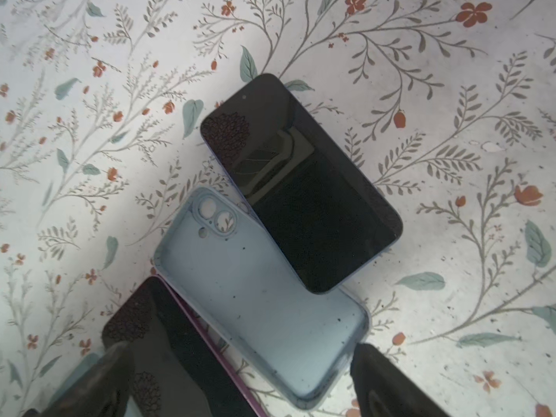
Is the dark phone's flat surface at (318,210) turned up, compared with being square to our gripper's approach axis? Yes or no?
Yes.
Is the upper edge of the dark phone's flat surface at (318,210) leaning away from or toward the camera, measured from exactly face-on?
Away.
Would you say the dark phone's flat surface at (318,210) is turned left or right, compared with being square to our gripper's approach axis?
Left.
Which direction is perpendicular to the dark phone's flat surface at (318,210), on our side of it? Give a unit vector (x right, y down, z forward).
(-0.08, -0.28, -0.96)
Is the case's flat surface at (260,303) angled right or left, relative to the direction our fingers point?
Left.
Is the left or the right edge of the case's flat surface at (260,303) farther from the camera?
Left.
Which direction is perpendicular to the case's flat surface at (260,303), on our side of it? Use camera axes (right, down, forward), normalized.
(-0.14, -0.19, -0.97)
